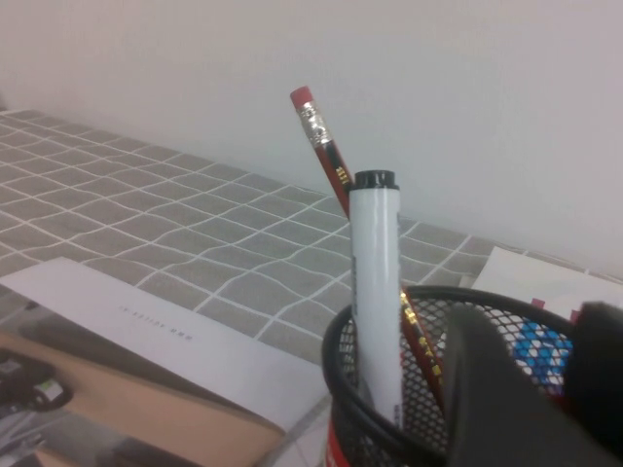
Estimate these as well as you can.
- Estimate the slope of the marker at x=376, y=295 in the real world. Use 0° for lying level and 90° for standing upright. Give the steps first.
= Ends: upper x=372, y=171; lower x=381, y=426
Axis, lower to upper (right, down, forward): x=-0.02, y=-0.99, z=0.13
Up: x=0.10, y=-0.94, z=-0.34
Result: 62°.
